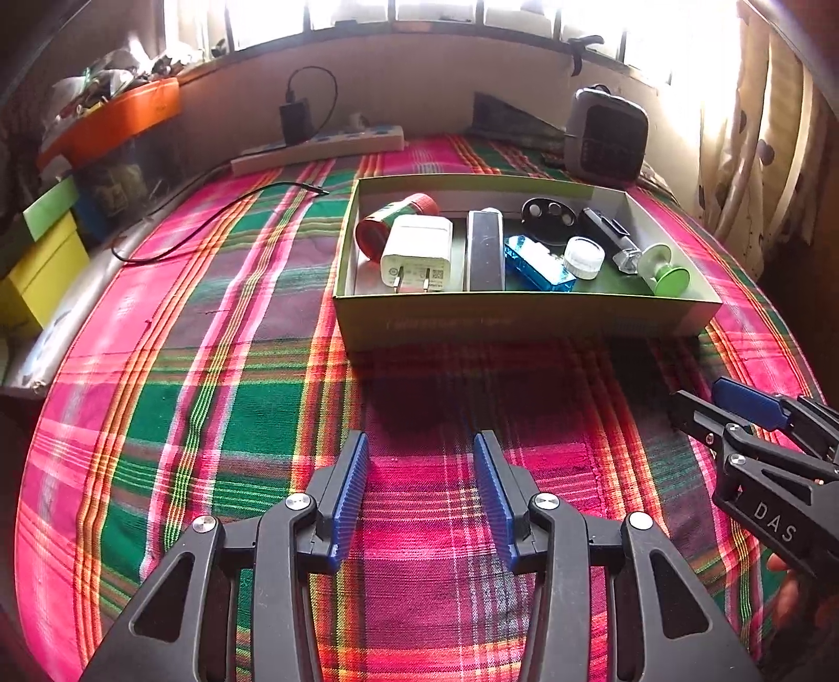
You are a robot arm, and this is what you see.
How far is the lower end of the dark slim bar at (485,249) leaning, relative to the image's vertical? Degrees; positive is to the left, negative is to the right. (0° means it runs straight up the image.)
-1
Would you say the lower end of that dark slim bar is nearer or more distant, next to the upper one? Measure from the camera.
nearer
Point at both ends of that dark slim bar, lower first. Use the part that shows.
(485,291) and (484,207)
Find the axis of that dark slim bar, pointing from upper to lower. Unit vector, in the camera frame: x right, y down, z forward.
[-0.10, 0.91, -0.39]
